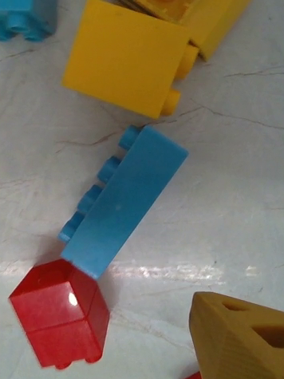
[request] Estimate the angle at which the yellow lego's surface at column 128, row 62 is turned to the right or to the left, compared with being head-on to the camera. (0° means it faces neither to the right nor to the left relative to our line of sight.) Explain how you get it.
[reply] Normal (right, down, forward): [-0.01, 0.20, -0.98]
Result: left by 3 degrees
